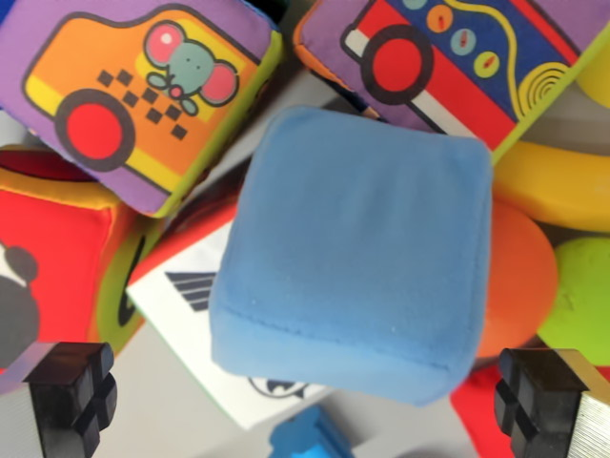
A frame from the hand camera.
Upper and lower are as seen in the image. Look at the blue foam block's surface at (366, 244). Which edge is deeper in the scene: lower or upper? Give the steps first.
Normal (right, down, forward): (0.03, -0.26, -0.97)
Result: Upper.
